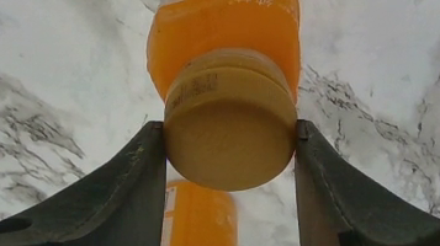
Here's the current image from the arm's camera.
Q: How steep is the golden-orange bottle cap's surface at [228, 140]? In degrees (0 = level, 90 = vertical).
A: 8 deg
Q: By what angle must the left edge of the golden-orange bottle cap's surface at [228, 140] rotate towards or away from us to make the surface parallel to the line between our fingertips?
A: turn it 1 deg away from us
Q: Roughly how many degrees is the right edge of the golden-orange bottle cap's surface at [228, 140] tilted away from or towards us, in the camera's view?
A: 1 deg towards
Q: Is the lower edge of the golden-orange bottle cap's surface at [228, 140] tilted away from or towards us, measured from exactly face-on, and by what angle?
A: 33 deg away
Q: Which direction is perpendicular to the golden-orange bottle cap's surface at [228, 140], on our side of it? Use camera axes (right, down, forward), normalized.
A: (-0.04, 0.52, -0.85)
